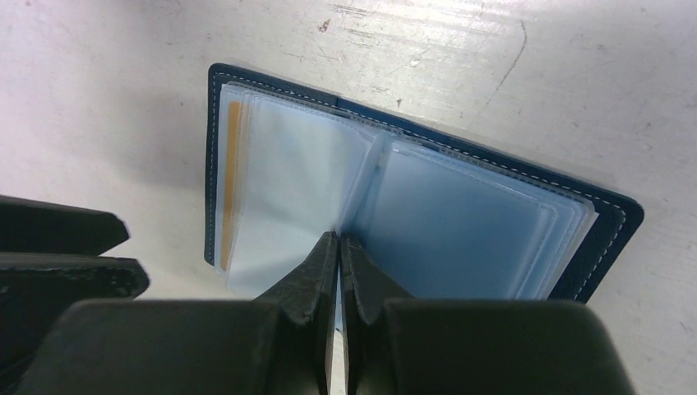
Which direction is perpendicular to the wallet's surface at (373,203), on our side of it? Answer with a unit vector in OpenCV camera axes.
(-0.44, 0.32, -0.84)
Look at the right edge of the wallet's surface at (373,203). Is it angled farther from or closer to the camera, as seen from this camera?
closer to the camera
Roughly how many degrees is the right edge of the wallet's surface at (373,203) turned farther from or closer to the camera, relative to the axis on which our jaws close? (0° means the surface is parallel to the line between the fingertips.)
closer to the camera by 27 degrees
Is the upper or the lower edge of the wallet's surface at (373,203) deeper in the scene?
the lower edge
